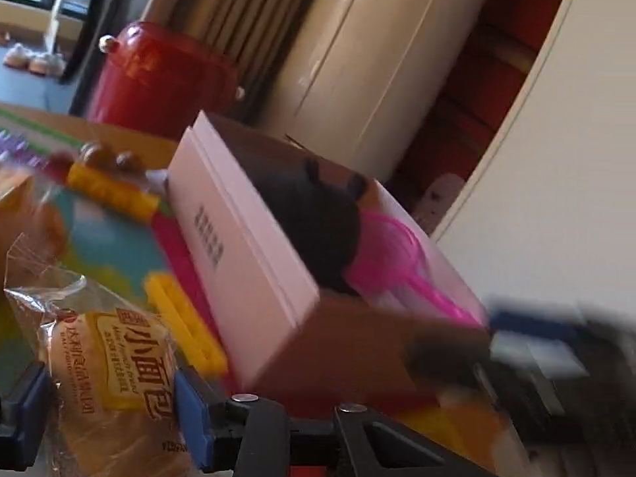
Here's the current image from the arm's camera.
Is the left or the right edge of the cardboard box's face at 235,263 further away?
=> the left edge
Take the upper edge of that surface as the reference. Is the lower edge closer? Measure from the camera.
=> yes
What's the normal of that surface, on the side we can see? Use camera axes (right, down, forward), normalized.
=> [-0.71, -0.21, -0.67]
